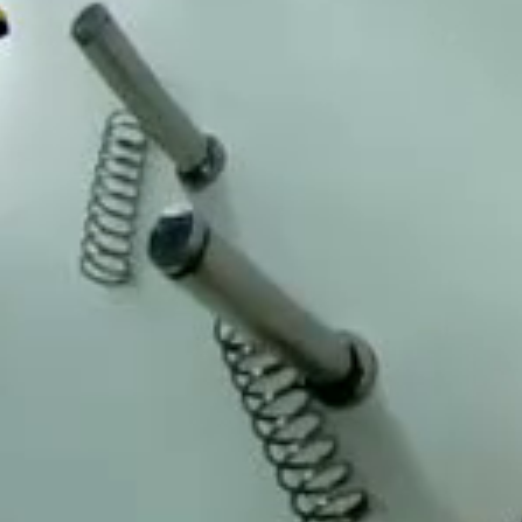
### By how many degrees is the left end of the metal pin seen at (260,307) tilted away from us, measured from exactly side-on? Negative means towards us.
-50

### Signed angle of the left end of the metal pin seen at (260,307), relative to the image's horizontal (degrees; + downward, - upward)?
-38

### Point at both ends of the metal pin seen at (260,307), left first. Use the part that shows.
(158,219) and (371,388)

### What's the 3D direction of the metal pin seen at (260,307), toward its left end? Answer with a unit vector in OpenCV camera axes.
[-0.54, -0.44, -0.72]

